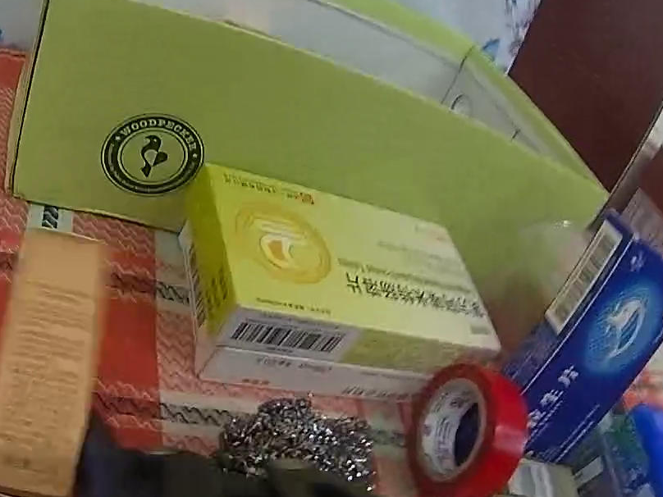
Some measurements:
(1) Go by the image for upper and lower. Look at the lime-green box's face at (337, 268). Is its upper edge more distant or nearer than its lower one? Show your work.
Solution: Normal (right, down, forward): (0.50, -0.67, -0.55)
Result: more distant
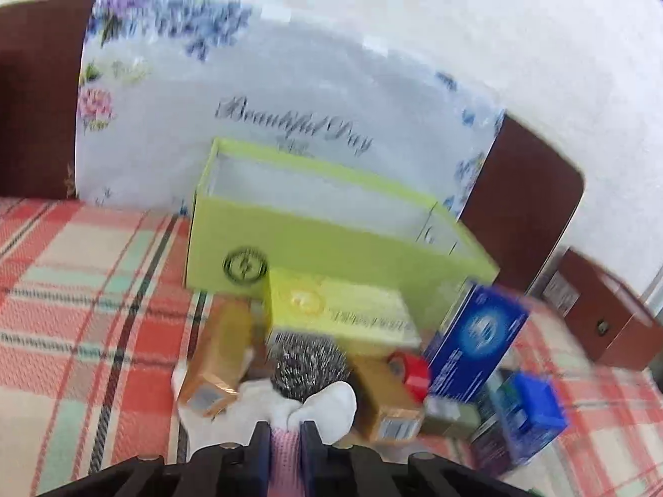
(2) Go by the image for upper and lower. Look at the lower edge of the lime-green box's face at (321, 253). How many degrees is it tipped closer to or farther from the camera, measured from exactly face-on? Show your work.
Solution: Normal (right, down, forward): (0.16, 0.52, -0.84)
Result: farther by 33°
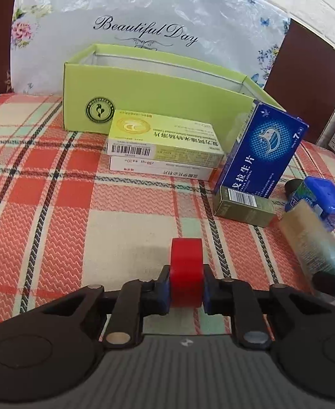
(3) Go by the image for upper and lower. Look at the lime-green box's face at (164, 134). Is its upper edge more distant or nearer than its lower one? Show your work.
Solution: Normal (right, down, forward): (0.22, -0.65, -0.73)
Result: more distant
